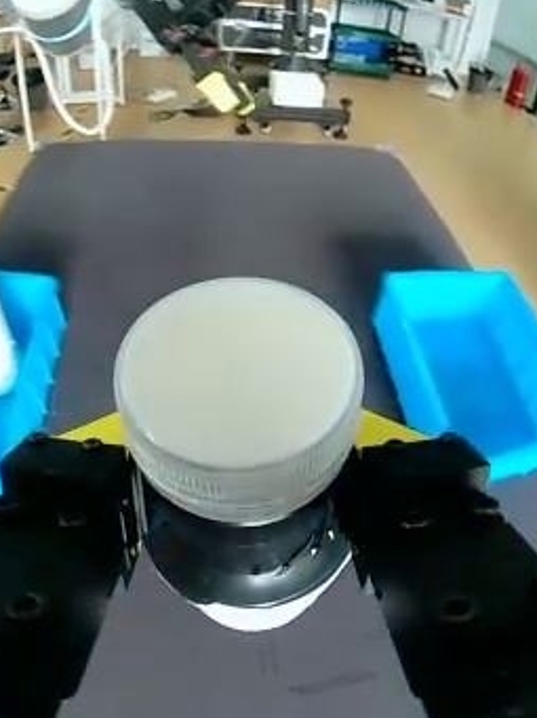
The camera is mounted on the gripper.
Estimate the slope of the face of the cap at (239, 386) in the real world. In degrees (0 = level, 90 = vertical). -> 10°
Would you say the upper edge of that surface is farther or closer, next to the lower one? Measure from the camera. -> farther
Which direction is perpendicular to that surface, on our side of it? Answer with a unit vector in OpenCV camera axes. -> (0.04, -0.47, -0.88)
